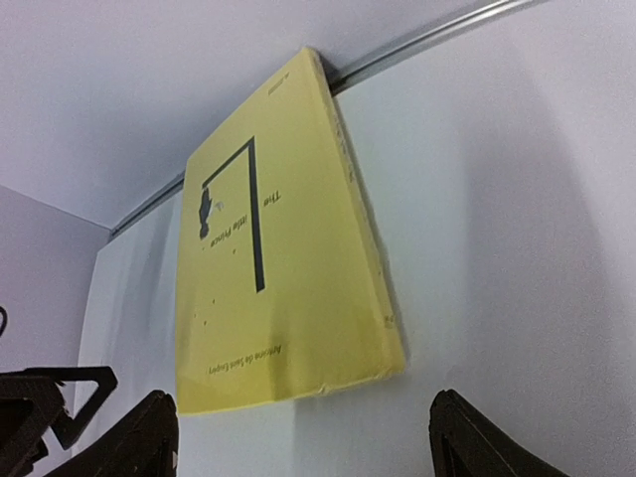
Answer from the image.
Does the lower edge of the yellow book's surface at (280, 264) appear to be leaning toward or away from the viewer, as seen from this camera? Toward
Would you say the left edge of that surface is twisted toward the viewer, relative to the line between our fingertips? Nope
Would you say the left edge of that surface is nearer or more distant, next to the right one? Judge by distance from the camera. More distant
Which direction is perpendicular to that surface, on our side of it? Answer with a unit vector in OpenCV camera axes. x=-0.64, y=-0.32, z=-0.70
